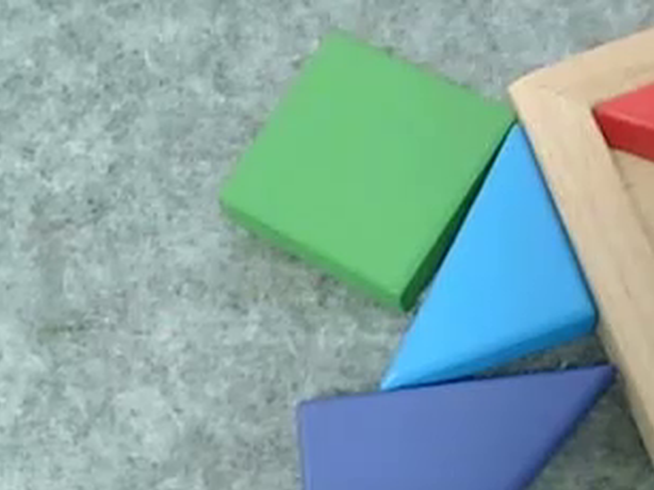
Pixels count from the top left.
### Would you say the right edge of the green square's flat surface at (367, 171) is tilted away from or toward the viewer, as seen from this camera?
toward

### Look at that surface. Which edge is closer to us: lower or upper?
lower

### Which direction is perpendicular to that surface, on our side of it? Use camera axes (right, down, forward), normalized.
[-0.17, -0.47, -0.87]

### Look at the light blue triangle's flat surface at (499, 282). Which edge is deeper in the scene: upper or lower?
upper

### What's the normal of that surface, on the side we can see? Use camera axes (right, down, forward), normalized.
[-0.20, -0.47, -0.86]

